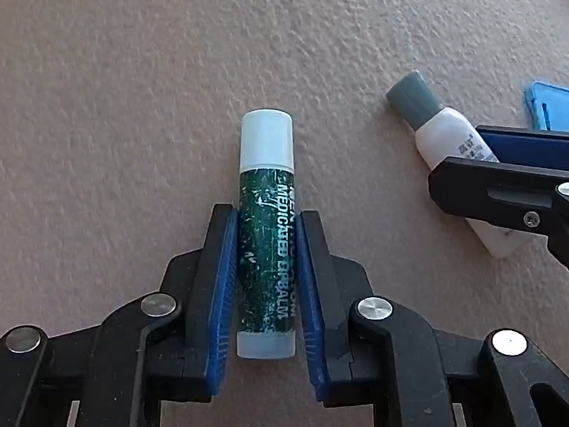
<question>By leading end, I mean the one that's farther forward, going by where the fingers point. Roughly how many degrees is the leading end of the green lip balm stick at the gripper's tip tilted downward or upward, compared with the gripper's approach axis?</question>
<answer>48 deg up.</answer>
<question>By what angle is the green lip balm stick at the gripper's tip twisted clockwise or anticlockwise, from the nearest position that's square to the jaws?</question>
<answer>2 deg clockwise.</answer>
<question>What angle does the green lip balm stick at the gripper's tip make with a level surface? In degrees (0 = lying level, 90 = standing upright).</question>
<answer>1 deg.</answer>
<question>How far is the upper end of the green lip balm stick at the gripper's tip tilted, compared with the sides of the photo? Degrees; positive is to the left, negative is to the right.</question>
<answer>-1</answer>
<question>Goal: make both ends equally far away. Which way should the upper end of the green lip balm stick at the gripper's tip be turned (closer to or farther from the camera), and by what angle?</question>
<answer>Turn it 10 deg closer to the camera.</answer>
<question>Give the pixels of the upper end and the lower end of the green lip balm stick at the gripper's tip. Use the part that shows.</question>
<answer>(268, 109) and (262, 360)</answer>
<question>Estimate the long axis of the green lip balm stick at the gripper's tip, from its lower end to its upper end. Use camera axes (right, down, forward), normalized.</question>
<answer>(0.01, -0.98, 0.21)</answer>
